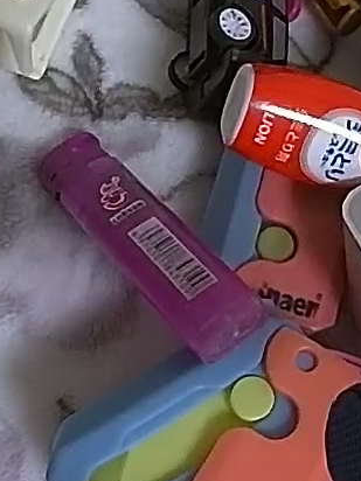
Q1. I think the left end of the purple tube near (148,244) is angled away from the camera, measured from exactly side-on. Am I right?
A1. Yes

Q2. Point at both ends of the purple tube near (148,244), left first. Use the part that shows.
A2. (50,149) and (246,339)

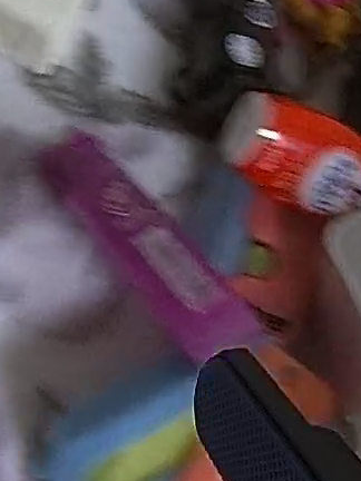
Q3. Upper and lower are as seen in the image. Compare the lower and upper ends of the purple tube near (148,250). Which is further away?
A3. The upper end

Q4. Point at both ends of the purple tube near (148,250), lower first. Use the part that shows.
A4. (241,361) and (52,141)

